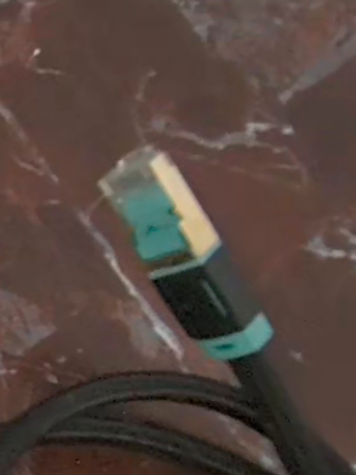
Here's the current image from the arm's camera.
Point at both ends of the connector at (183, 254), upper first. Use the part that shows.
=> (127, 155) and (242, 358)
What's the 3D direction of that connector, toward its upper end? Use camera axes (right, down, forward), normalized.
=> (-0.45, -0.87, -0.21)
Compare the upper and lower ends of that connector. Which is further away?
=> the lower end
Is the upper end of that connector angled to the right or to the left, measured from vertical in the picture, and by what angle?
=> 29° to the left
